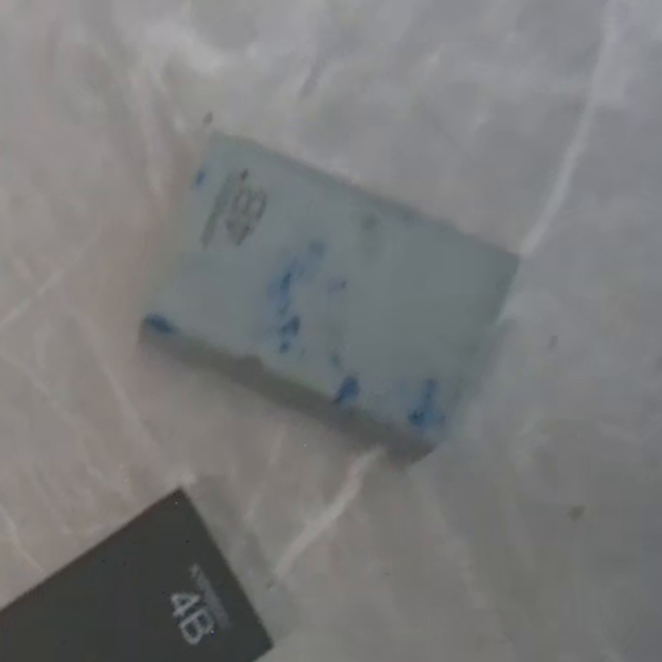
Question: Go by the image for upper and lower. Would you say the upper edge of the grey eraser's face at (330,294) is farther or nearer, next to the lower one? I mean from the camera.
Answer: Farther.

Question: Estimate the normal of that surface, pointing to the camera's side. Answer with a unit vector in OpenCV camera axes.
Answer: (0.22, -0.35, -0.91)

